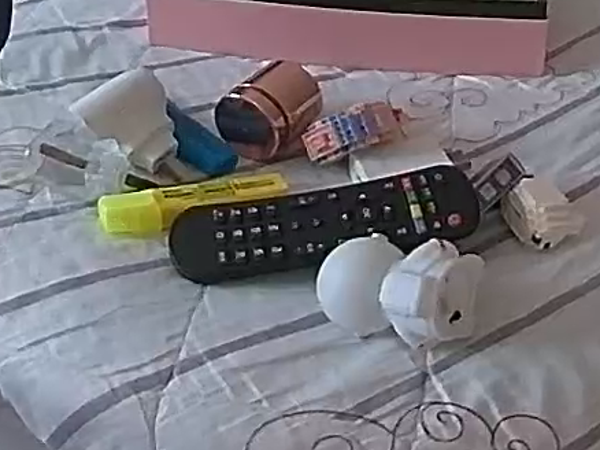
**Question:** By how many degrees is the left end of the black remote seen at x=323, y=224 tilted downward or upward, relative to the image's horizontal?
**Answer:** Down by 12°.

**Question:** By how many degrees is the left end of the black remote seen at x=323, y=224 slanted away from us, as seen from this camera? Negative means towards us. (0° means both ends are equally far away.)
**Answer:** -1

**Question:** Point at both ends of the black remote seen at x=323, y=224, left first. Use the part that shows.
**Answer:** x=169, y=251 and x=475, y=186

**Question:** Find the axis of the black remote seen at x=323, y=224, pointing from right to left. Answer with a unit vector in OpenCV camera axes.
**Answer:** (-0.98, 0.22, 0.00)

